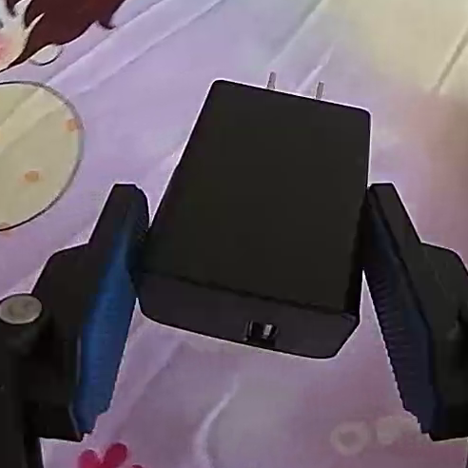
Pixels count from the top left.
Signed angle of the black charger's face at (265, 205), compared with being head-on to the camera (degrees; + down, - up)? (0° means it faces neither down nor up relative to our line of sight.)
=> -30
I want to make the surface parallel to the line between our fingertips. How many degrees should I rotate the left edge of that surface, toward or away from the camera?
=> turn it away from the camera by 6°
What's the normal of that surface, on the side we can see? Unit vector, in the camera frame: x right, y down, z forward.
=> x=0.11, y=-0.45, z=-0.89
